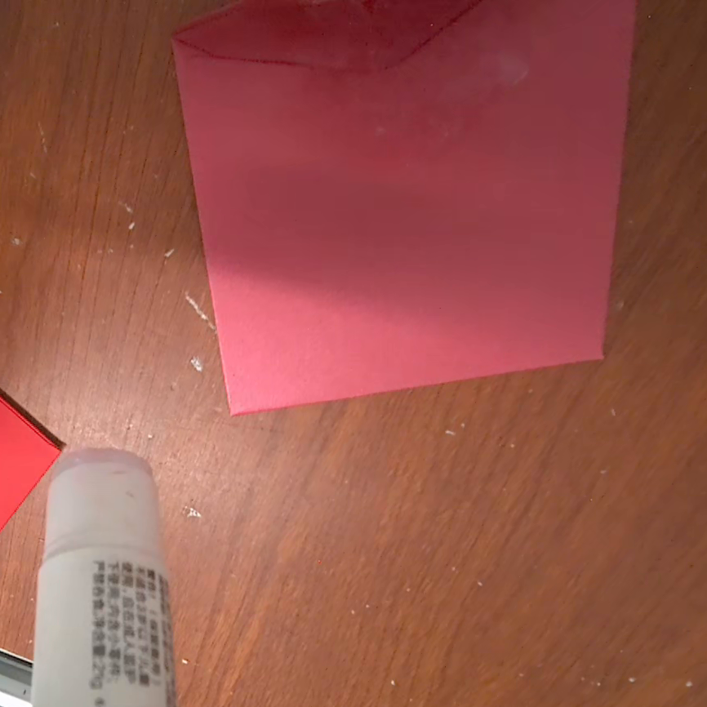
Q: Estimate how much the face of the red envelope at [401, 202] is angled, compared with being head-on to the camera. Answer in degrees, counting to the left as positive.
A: -11
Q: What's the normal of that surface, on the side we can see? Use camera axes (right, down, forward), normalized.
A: [0.14, 0.22, -0.97]
